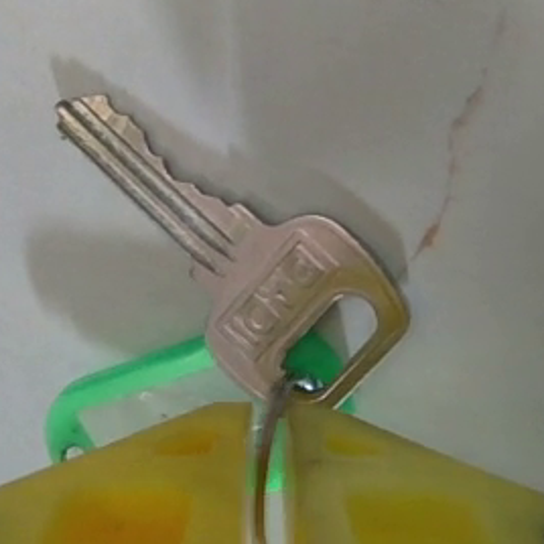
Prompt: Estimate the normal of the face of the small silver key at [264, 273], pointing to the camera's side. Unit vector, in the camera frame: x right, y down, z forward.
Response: [-0.41, 0.25, -0.88]

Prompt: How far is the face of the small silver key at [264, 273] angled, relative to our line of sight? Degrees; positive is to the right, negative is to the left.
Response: -25

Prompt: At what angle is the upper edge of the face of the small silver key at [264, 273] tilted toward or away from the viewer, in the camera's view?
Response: 16° toward

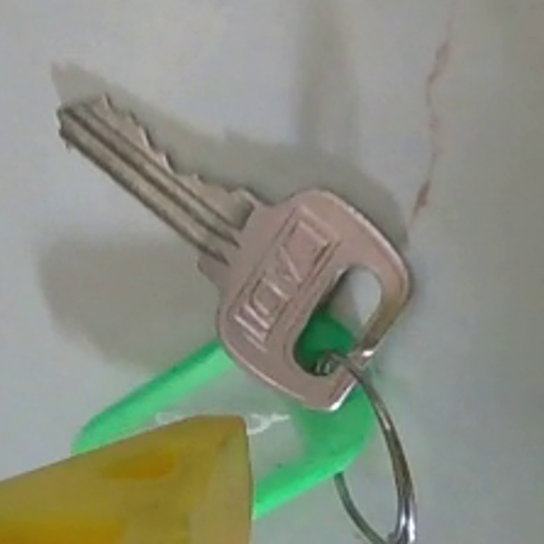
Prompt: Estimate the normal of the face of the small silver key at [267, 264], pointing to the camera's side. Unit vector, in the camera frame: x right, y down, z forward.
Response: [-0.48, 0.11, -0.87]

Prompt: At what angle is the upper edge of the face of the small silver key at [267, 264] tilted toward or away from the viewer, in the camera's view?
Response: 7° toward

